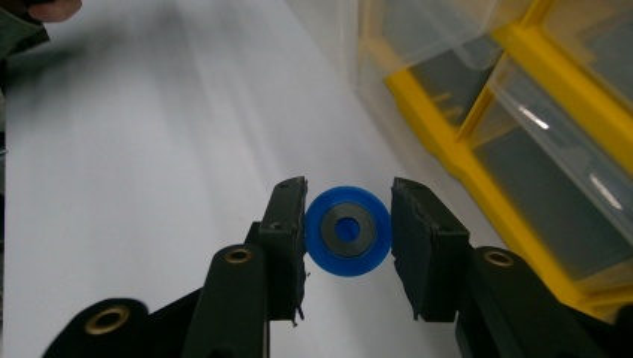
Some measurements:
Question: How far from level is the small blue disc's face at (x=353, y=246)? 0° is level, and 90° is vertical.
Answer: 17 degrees

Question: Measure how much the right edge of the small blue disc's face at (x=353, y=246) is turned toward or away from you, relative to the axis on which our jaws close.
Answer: toward by 6 degrees

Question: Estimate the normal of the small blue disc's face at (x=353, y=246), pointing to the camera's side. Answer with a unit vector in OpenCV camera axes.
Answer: [-0.10, -0.16, -0.98]

